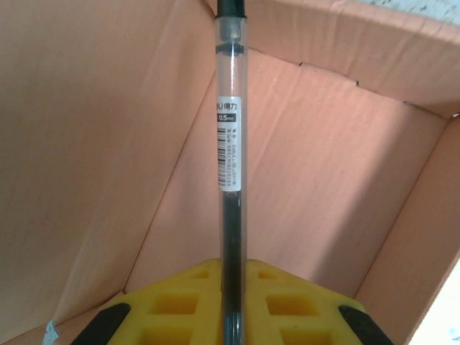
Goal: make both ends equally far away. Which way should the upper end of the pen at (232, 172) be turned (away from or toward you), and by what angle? Turn it 10° away from me.
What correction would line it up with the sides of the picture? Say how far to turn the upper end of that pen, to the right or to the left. Turn it 1° right.
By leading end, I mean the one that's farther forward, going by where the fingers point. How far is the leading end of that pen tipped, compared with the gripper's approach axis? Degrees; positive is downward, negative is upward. -70
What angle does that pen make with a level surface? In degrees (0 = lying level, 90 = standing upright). 7°.
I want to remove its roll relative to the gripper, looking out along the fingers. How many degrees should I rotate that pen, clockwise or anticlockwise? Turn it 1° clockwise.
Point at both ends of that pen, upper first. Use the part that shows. (229, 0) and (234, 344)
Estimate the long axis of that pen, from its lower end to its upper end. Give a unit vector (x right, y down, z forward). [-0.02, -0.99, -0.12]
